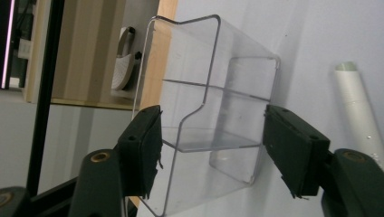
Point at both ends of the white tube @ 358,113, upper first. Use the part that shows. 343,63 and 375,168
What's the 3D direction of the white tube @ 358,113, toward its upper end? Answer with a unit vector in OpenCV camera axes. (-0.22, -0.97, 0.08)
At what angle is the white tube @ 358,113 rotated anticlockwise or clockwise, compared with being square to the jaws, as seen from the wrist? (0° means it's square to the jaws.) Anticlockwise by 14°.
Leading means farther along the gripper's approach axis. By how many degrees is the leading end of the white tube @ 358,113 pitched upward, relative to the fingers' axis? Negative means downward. 67
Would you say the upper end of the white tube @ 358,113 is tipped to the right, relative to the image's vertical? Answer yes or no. No.
